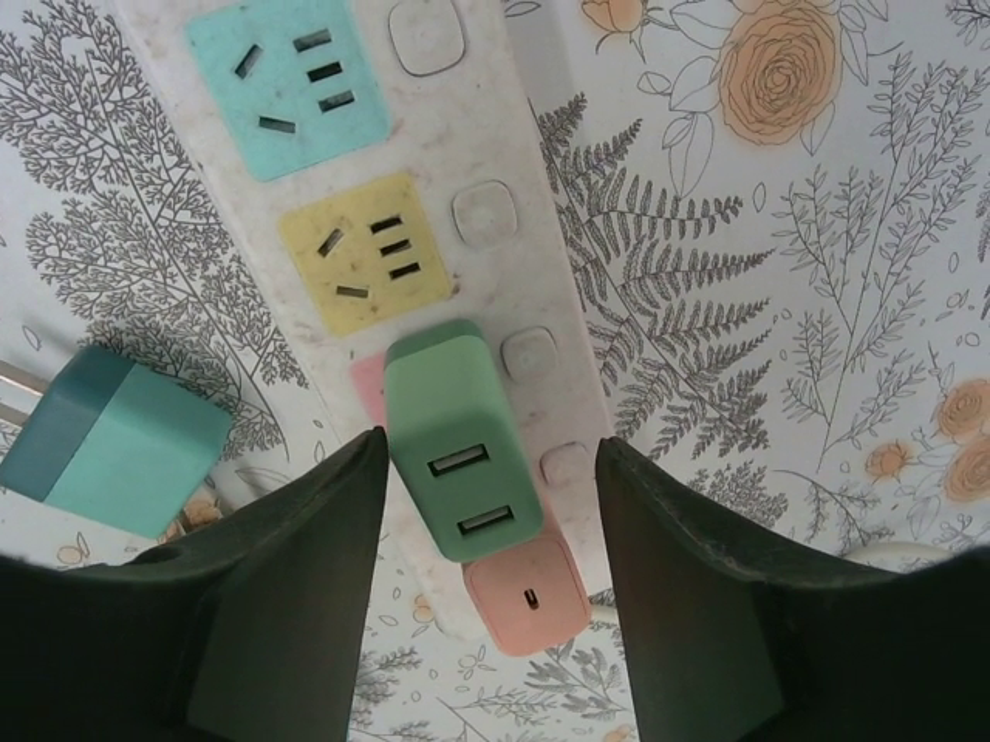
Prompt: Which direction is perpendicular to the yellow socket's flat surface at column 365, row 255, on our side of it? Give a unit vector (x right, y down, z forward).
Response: (0.19, 0.44, -0.88)

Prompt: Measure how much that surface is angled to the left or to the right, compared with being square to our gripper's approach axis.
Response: to the right by 12°

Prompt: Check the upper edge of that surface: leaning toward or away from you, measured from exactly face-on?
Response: toward me

